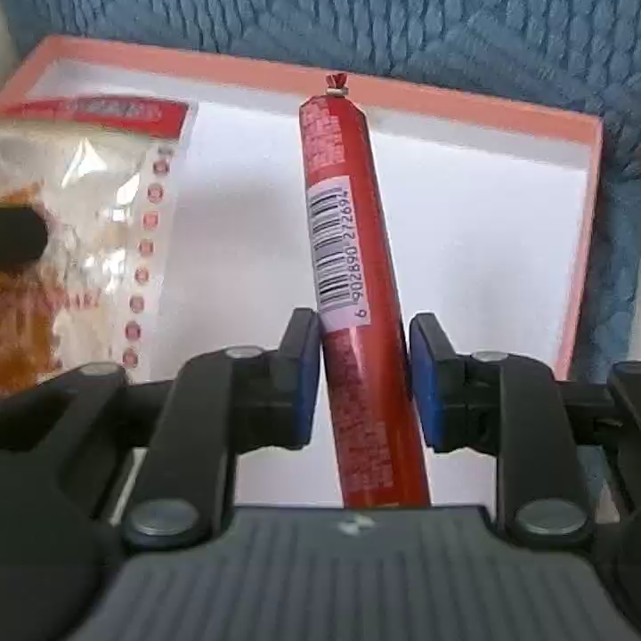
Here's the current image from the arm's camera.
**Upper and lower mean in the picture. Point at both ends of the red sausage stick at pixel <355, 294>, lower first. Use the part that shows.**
<388, 511> and <324, 74>

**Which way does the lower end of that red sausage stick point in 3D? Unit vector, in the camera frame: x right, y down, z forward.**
(0.11, 0.92, -0.37)

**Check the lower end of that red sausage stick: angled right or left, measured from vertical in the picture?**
right

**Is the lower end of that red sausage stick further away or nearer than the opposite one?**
nearer

